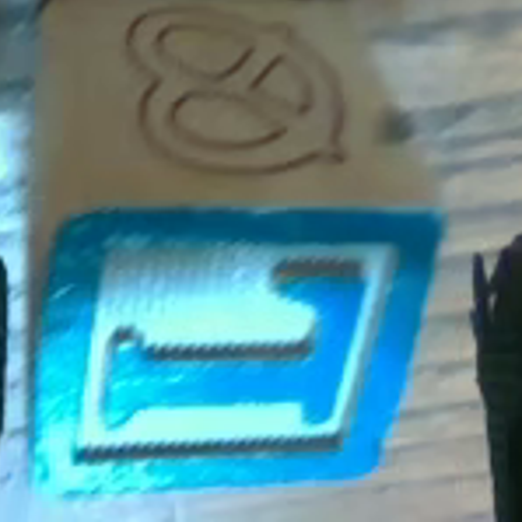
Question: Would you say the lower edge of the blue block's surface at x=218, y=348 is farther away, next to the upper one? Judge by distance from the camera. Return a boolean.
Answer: true

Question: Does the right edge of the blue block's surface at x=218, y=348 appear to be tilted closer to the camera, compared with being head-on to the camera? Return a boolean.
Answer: false

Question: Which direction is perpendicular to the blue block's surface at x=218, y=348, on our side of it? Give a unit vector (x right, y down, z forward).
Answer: x=0.17, y=0.64, z=-0.75

